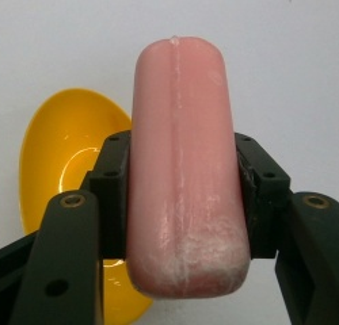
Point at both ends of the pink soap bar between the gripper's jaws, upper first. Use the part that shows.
(183,38) and (187,297)
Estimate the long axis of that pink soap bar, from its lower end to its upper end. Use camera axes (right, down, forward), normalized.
x=0.01, y=-0.92, z=0.40
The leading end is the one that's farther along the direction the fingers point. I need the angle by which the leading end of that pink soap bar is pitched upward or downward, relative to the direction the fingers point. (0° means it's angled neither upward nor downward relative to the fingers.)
Up by 49°.
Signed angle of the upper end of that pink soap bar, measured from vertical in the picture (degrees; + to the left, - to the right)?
1
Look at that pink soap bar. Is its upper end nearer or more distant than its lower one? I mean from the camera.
More distant.
